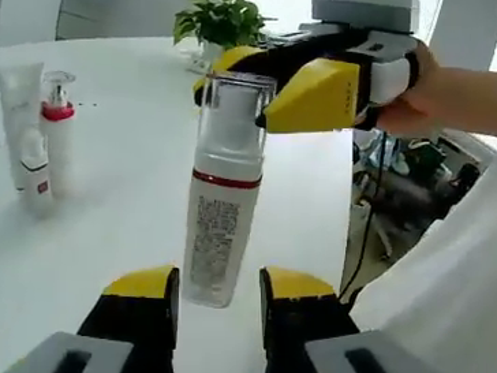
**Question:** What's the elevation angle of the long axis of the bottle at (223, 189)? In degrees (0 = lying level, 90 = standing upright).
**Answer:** 74 degrees

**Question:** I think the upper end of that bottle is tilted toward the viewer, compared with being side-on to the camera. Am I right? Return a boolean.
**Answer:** true

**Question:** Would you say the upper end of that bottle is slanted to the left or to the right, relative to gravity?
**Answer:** to the left

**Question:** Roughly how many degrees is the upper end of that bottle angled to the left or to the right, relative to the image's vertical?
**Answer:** 7 degrees to the right

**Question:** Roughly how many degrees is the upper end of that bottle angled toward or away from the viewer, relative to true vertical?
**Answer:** 11 degrees away from the viewer

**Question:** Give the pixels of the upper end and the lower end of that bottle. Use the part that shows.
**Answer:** (237, 73) and (208, 305)

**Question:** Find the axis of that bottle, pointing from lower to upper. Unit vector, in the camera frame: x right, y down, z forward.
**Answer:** x=0.14, y=-0.92, z=-0.38

